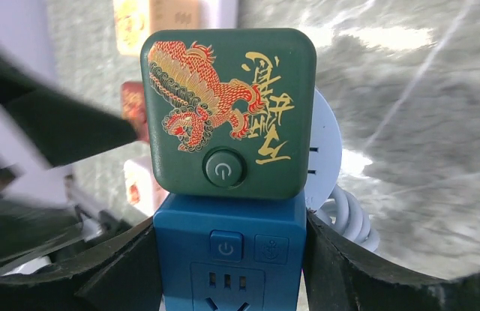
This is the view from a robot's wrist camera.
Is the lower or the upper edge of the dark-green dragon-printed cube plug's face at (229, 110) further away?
Lower.
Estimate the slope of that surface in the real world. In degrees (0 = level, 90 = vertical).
33°.
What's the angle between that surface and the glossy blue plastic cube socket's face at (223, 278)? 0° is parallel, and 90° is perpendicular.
2°.
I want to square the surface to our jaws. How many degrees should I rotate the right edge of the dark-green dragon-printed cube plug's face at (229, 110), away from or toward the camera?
Turn it away from the camera by 6°.
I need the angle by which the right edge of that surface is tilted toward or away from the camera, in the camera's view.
Toward by 10°.
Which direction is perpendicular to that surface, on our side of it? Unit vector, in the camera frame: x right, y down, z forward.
[-0.14, 0.30, -0.94]
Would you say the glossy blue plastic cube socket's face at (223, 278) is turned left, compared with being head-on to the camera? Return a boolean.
True
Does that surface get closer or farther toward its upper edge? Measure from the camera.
Closer.
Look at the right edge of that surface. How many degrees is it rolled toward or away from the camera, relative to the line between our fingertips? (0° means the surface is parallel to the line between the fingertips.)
Toward by 9°.
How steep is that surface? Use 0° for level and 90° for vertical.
31°.
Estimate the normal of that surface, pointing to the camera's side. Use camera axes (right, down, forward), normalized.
[-0.18, 0.30, -0.94]
